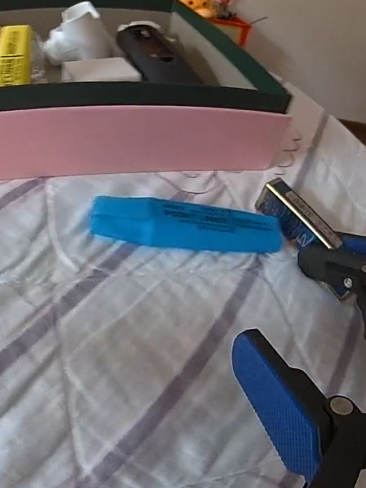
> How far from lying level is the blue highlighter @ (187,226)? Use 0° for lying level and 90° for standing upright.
2 degrees
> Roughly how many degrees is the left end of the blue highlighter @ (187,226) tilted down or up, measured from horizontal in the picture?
7 degrees up
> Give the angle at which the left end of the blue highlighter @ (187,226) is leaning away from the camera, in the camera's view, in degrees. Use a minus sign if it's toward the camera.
-17
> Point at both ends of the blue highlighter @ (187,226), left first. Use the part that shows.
(91,214) and (282,239)
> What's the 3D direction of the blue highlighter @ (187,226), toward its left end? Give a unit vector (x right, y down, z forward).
[-0.96, -0.11, -0.26]
